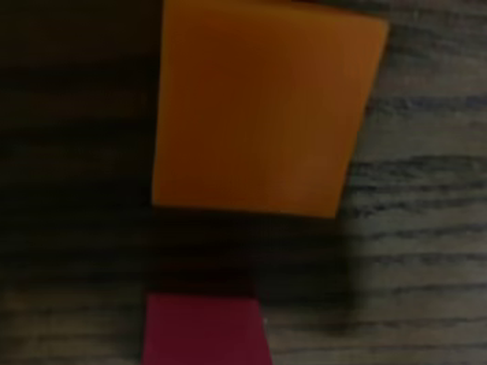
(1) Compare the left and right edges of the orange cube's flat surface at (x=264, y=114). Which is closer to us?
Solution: Left.
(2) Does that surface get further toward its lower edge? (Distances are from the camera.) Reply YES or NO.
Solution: YES
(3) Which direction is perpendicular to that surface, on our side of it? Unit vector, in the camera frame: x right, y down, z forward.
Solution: x=0.12, y=0.41, z=-0.91
